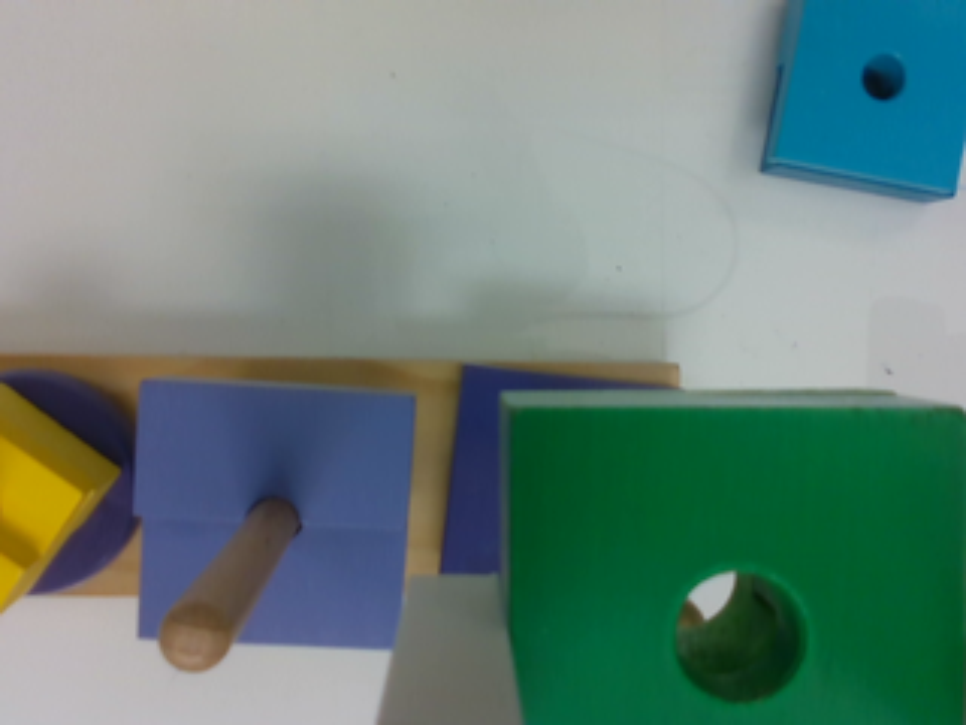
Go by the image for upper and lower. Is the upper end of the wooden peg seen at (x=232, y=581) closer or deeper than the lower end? Deeper
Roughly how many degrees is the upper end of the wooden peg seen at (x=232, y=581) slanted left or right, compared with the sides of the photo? 34° right
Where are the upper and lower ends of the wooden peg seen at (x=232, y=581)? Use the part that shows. (x=286, y=502) and (x=174, y=665)
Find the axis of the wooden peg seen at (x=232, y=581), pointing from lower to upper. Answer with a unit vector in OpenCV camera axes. [-0.04, -0.09, 0.99]
